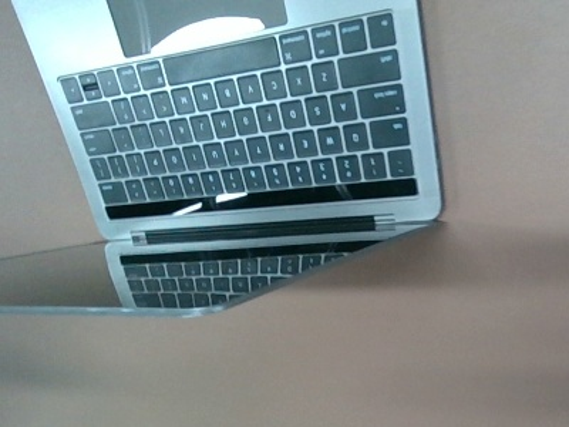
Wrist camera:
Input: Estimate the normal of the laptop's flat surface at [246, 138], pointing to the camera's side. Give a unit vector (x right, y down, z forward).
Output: x=-0.58, y=0.21, z=-0.78
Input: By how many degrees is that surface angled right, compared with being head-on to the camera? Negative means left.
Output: -39
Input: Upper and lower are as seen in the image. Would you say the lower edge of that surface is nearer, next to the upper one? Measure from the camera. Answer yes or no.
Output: no
